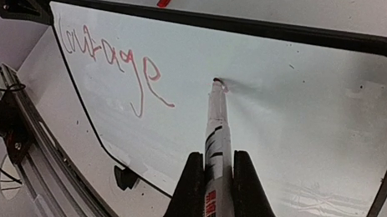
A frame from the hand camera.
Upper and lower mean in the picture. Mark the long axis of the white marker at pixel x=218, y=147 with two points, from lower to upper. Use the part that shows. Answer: x=219, y=216 and x=217, y=78
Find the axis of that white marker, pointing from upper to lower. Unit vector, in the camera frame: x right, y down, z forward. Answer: x=-0.07, y=0.54, z=-0.84
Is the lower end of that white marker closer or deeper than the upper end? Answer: closer
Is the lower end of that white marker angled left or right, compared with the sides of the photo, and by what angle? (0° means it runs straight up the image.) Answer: right by 1°
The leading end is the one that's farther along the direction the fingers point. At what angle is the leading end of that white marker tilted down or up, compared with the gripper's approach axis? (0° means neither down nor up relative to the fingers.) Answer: down by 12°
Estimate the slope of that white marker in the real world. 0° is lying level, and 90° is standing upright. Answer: 32°
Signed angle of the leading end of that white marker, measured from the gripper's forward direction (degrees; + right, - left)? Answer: -1
